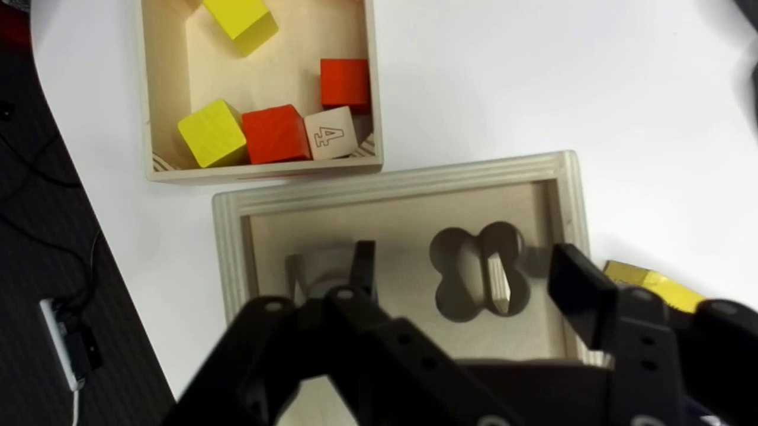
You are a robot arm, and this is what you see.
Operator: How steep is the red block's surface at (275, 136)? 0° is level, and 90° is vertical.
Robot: 2°.
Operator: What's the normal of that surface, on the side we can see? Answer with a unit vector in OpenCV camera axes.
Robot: [0.00, 0.03, -1.00]
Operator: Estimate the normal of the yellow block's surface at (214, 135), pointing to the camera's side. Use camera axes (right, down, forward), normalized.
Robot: [-0.01, 0.04, -1.00]
